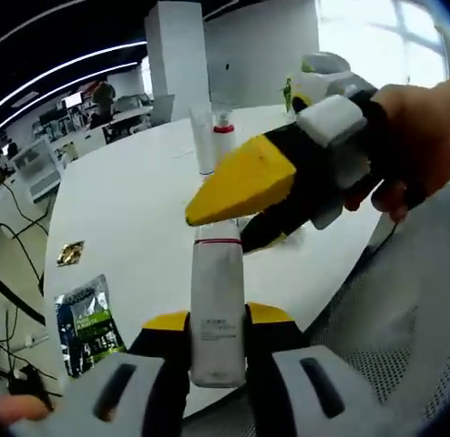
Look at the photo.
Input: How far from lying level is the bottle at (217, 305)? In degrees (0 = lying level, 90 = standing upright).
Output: 17 degrees.
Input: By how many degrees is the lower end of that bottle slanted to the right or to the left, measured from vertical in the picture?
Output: Right by 2 degrees.
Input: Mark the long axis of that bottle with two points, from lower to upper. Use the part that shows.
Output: (220, 387) and (214, 221)
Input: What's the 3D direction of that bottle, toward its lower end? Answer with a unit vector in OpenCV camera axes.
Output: [0.06, 0.85, -0.52]
